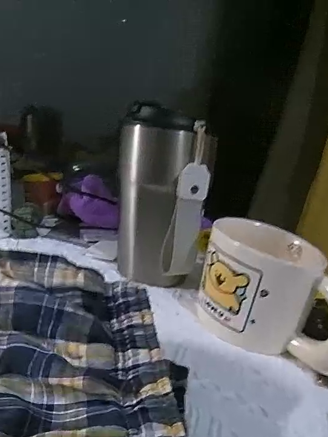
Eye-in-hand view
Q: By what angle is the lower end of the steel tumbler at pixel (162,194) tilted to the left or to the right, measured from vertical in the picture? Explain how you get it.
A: Ends: lower (155,285); upper (165,103)
Result: 3° to the left
